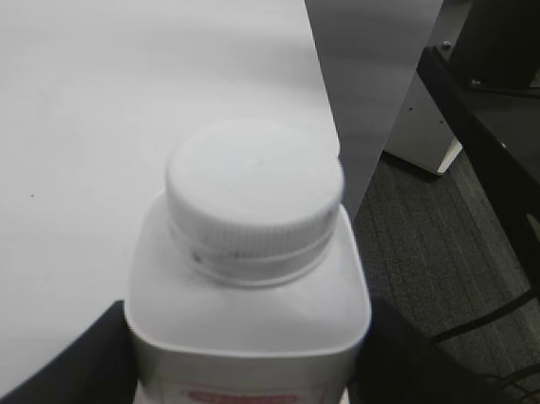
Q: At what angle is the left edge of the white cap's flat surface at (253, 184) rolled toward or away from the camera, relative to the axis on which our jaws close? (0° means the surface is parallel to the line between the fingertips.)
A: 6 degrees toward
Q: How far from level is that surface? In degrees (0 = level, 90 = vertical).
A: 5 degrees
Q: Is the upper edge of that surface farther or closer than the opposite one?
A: Farther
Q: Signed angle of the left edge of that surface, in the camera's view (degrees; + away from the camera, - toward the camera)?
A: -10
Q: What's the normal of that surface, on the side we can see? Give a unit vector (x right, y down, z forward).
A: (0.15, -0.65, -0.74)
